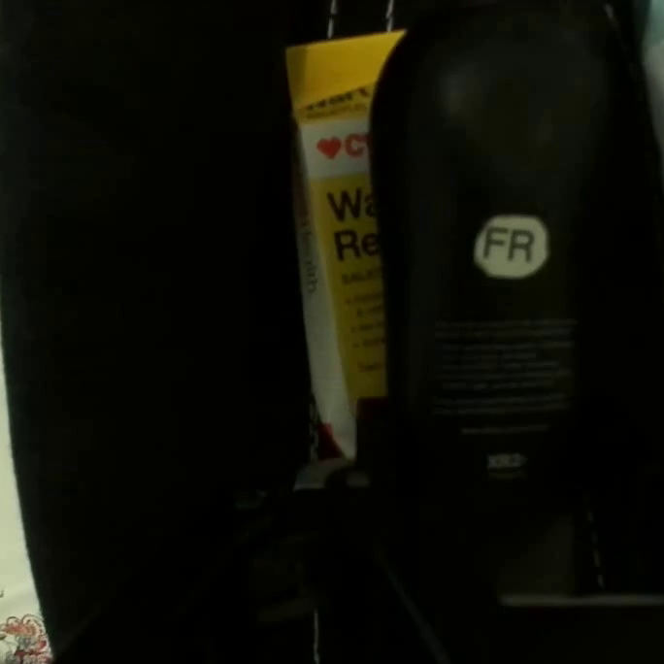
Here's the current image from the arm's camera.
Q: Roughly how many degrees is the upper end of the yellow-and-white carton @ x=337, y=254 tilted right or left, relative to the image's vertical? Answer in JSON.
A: {"direction": "left", "degrees": 4}
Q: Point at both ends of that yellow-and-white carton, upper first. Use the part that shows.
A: x=320, y=33 and x=353, y=457
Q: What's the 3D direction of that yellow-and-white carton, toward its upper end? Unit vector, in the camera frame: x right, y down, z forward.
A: (-0.08, -1.00, -0.06)
